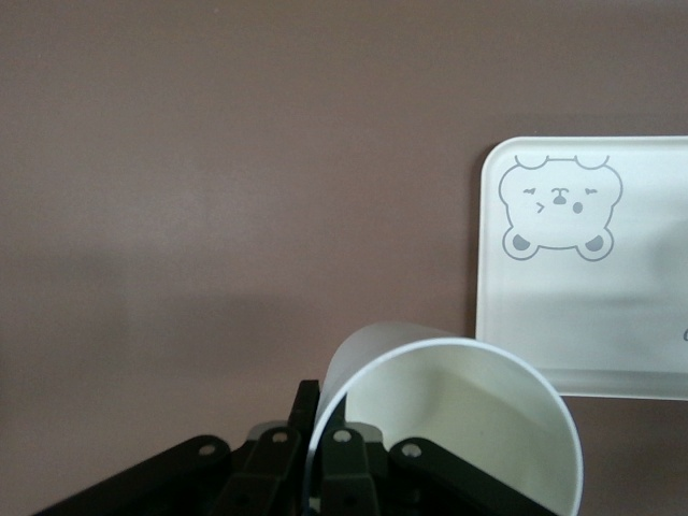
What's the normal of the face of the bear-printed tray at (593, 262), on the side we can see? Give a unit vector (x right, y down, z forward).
x=-0.08, y=0.06, z=-0.99
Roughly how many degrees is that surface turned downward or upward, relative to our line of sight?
Downward by 5°.
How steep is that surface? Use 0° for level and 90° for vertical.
1°.
